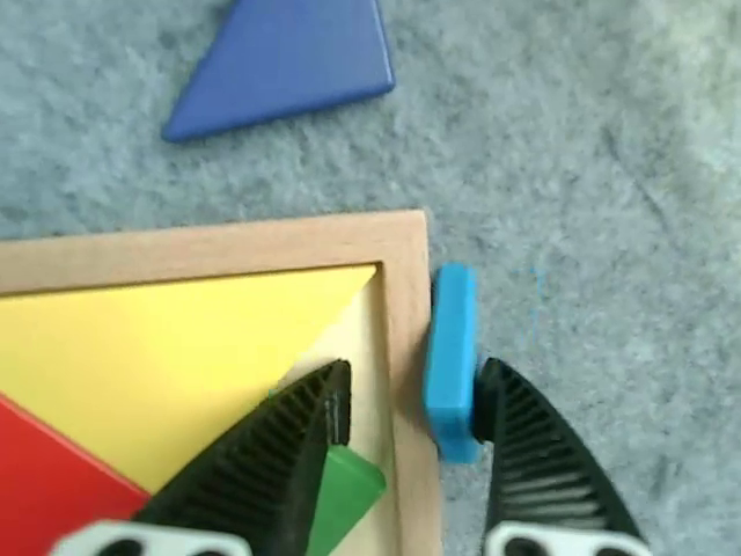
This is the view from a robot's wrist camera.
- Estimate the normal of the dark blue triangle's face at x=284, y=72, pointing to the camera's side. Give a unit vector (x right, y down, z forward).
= (0.07, 0.19, -0.98)
